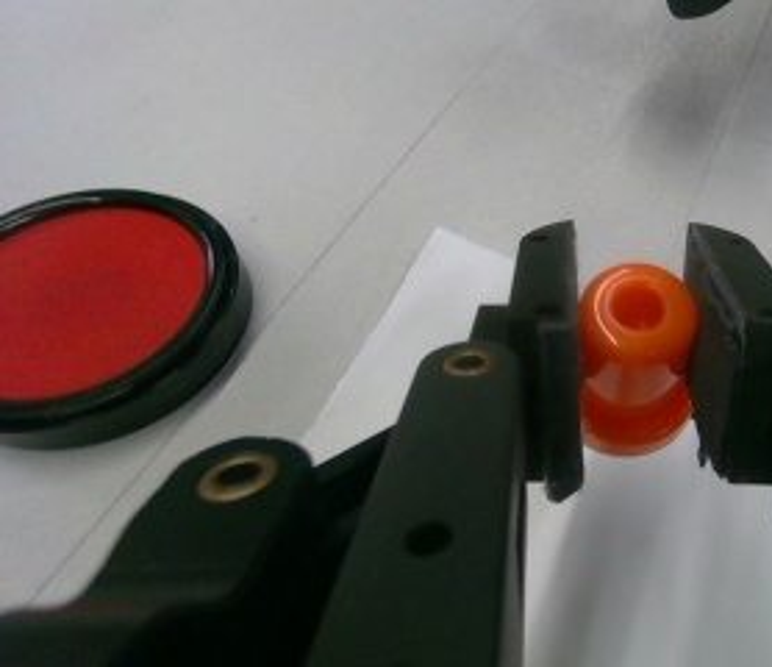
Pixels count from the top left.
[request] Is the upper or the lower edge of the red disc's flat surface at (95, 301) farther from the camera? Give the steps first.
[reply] Normal (right, down, forward): (-0.17, -0.52, -0.83)
Result: upper
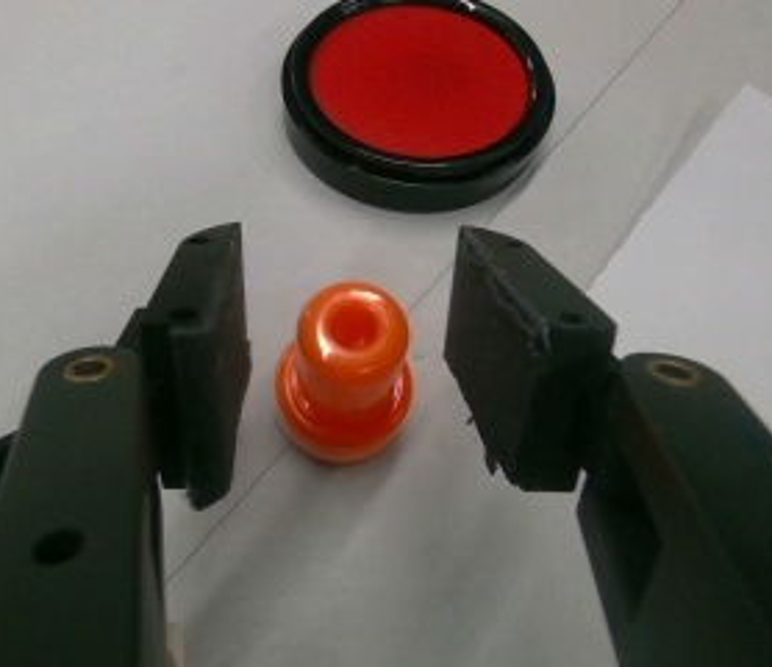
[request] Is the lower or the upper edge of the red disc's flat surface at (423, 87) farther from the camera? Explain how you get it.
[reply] Normal (right, down, forward): (0.12, -0.43, -0.90)
Result: upper
